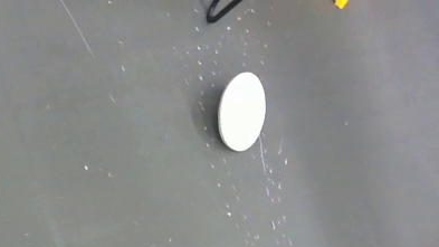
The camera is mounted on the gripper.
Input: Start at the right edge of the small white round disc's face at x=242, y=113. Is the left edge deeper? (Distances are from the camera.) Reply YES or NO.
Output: NO
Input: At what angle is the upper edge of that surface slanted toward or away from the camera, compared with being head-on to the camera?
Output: 2 deg toward
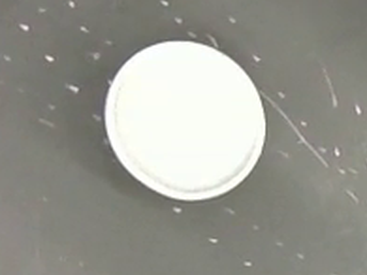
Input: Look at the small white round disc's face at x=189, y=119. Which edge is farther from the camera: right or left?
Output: right
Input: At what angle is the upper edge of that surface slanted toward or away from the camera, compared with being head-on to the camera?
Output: 2 deg away
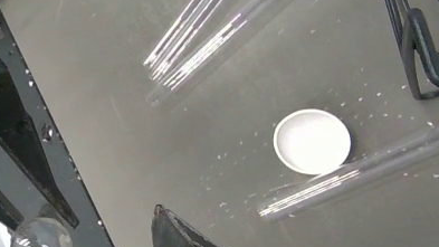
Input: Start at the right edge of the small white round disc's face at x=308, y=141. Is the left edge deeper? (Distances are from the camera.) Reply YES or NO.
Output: YES
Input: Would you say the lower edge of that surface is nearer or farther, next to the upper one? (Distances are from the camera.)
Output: farther
